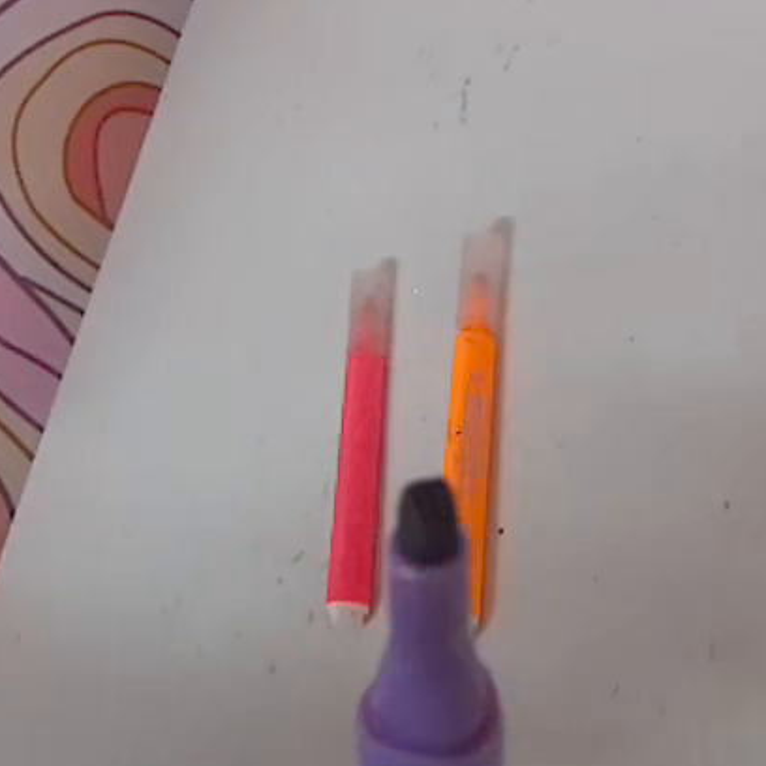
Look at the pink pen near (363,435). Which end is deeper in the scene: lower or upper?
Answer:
upper
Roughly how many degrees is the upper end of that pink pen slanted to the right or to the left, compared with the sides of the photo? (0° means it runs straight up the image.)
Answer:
right by 4°
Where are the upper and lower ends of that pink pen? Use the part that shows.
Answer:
(376,260) and (350,620)
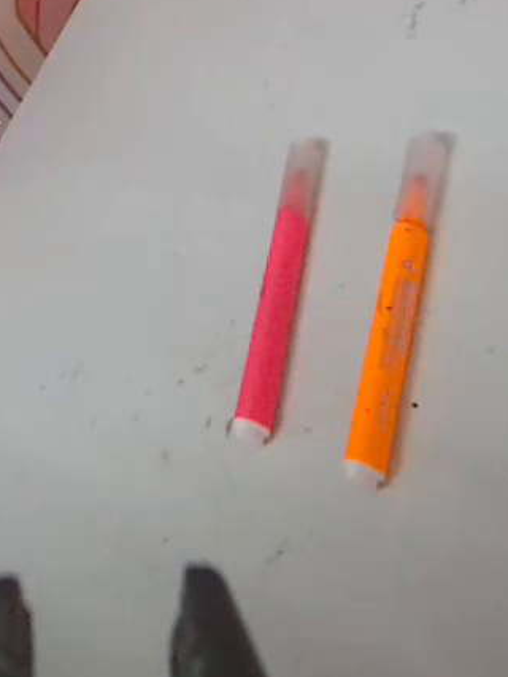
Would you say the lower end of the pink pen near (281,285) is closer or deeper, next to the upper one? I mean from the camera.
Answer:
closer
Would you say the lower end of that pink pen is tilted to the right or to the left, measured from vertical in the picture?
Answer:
left
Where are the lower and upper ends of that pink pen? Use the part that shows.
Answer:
(252,441) and (308,137)
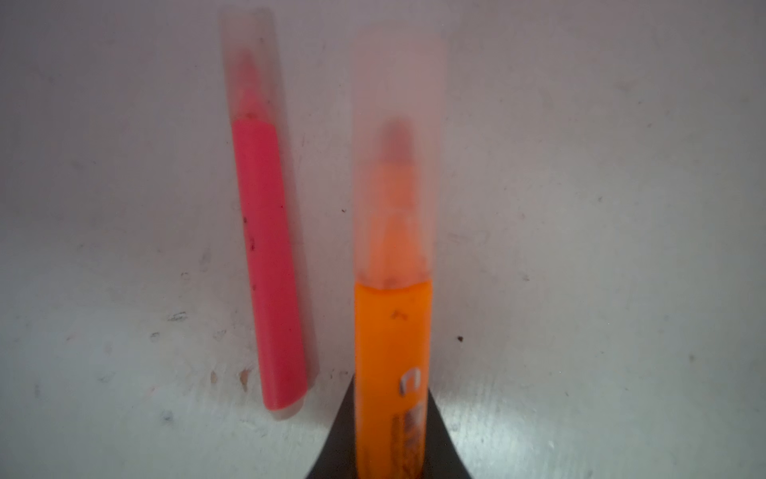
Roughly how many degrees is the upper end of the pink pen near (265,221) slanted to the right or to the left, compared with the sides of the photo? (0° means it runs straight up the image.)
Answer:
left by 7°
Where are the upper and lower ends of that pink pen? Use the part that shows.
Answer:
(240,10) and (288,407)
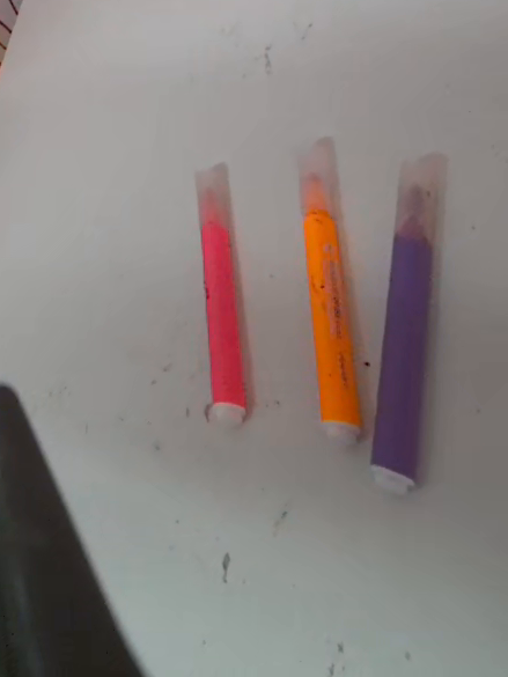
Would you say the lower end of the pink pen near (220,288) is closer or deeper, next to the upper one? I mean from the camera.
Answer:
closer
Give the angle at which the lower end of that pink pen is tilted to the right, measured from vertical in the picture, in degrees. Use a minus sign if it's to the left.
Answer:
4
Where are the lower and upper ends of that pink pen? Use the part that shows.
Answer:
(230,426) and (210,163)
